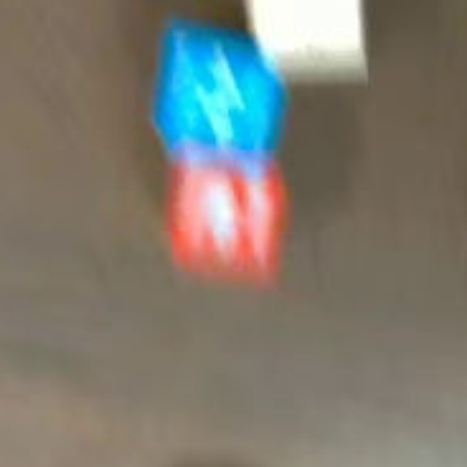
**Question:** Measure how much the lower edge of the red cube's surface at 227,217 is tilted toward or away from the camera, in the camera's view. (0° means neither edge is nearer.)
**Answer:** away by 7°

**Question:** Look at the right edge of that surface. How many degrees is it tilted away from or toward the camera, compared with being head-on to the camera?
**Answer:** away by 1°

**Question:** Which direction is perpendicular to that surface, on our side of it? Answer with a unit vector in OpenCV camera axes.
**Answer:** [0.03, 0.13, -0.99]

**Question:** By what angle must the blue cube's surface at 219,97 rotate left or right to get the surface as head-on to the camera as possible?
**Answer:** turn it right by 1°

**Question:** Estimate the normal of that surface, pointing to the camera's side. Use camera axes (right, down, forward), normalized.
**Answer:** [0.00, 0.14, -0.99]

